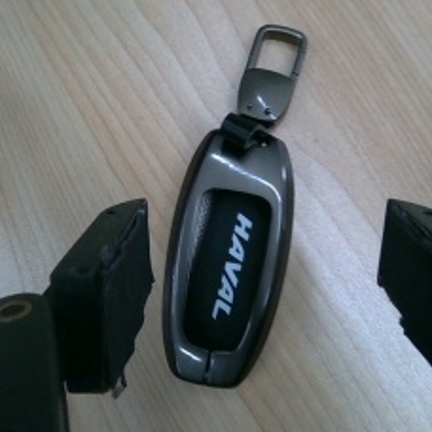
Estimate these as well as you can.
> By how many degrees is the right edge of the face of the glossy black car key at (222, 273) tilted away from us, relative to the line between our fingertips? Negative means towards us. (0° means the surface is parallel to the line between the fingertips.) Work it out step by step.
Normal (right, down, forward): (-0.10, -0.10, -0.99)
Line between the fingertips: (1.00, 0.01, -0.03)
Result: -4
